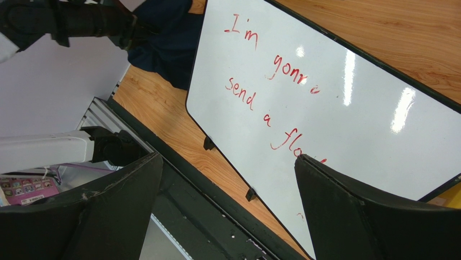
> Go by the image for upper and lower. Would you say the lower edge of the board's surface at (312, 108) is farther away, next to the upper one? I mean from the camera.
Yes
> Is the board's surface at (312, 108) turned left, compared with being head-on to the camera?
Yes
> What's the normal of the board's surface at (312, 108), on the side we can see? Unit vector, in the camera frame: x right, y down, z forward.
[-0.75, 0.26, -0.61]
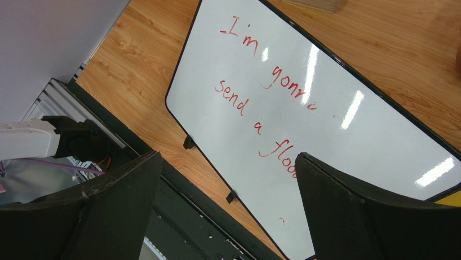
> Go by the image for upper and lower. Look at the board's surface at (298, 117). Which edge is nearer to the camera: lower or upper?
Upper
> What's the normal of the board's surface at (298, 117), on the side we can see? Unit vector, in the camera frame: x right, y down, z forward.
[-0.64, 0.25, -0.72]
